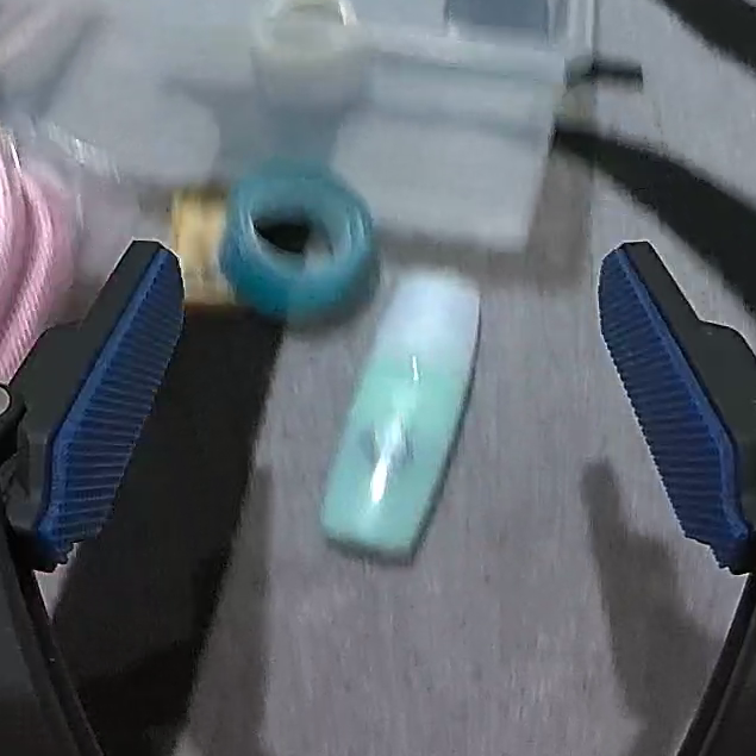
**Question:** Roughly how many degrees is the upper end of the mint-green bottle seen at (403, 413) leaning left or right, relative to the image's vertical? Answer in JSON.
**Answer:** {"direction": "right", "degrees": 16}

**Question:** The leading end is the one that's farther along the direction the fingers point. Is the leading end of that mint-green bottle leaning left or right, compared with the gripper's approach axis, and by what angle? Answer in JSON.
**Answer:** {"direction": "right", "degrees": 16}

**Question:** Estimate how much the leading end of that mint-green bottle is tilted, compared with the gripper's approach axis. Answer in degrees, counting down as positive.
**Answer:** -27

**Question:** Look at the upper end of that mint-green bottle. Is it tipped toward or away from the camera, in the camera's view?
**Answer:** Away.

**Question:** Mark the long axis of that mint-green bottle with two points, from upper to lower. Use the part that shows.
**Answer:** (442, 271) and (363, 553)

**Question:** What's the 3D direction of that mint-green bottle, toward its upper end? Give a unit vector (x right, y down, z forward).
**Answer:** (0.26, -0.88, 0.39)

